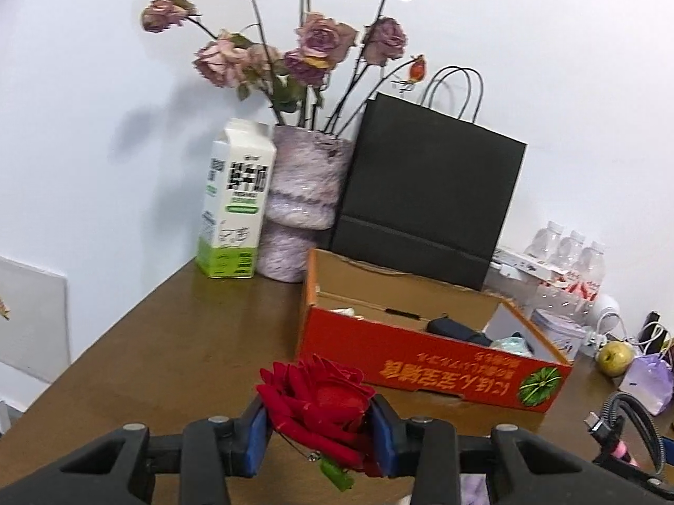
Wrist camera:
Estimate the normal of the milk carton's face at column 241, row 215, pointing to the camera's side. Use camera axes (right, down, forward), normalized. x=0.58, y=0.33, z=-0.75
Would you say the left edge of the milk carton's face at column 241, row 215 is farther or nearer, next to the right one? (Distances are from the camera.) Nearer.
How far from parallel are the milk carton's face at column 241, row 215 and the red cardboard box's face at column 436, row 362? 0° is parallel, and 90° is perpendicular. 34 deg.
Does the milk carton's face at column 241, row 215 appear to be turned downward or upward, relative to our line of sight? Down.
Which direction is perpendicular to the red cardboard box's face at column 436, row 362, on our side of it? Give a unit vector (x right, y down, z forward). x=0.03, y=0.30, z=-0.95
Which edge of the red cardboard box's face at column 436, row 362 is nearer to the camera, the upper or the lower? Upper.
